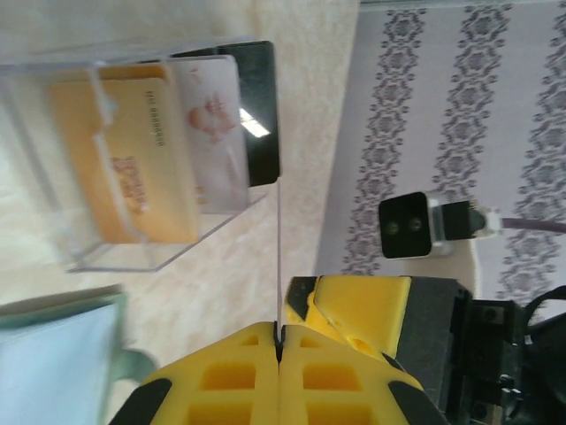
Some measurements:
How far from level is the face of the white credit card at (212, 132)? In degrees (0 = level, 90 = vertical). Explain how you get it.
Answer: Normal (right, down, forward): [0.06, 0.50, -0.86]
Up: [0.91, 0.18, -0.37]
Result: 62°.
